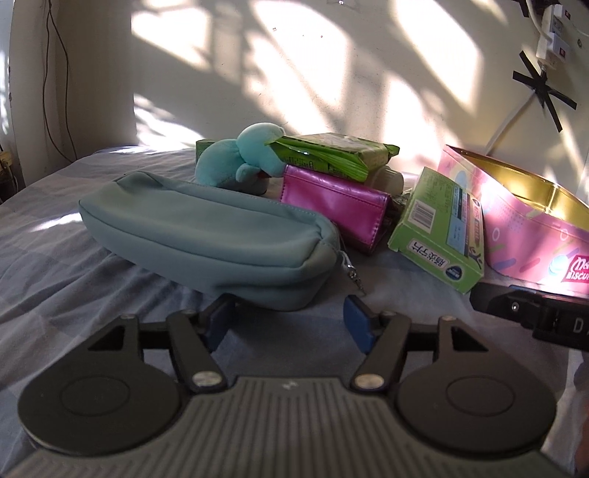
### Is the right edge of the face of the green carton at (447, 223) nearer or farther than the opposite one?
Farther.

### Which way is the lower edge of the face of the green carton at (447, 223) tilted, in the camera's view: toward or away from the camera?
Toward the camera.

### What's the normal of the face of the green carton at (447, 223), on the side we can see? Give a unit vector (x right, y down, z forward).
x=0.20, y=-0.65, z=-0.73

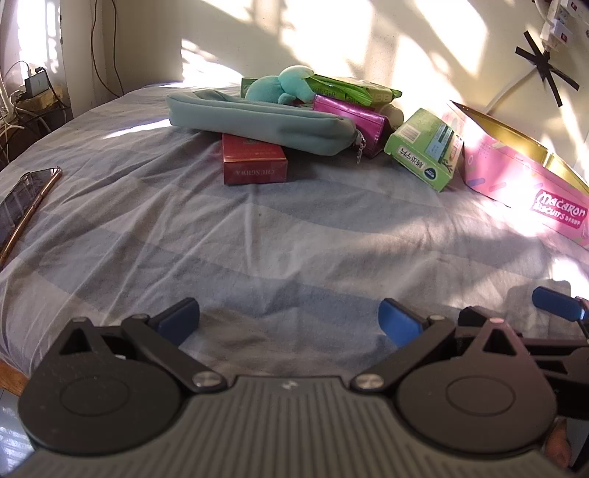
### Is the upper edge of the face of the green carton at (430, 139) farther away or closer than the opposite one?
Farther away.

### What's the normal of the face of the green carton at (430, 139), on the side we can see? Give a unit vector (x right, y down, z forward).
x=0.20, y=-0.49, z=-0.85

